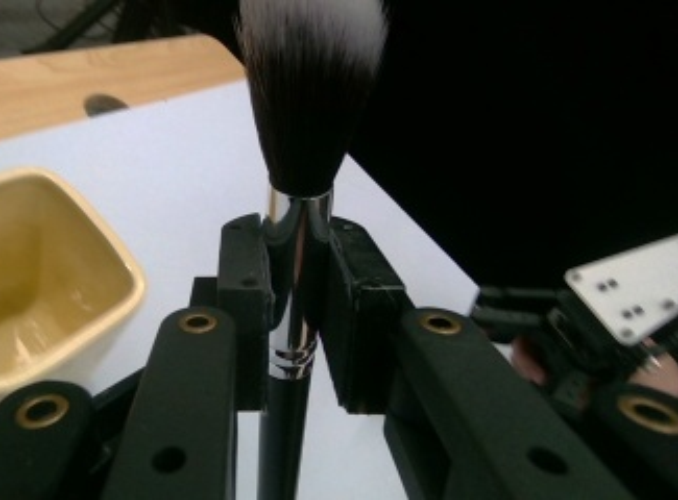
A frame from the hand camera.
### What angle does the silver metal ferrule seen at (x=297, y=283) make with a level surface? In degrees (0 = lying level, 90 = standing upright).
49 deg

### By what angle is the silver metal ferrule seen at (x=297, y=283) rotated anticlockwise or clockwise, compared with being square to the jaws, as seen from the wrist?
0 deg

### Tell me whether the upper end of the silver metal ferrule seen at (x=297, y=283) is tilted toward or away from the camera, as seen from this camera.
Toward

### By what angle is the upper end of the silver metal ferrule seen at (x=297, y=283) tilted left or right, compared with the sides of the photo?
3 deg right

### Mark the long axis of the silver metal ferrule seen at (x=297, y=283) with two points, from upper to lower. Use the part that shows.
(x=302, y=190) and (x=291, y=379)

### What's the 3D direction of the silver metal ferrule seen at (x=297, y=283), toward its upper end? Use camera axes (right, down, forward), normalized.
[0.08, -0.93, -0.37]

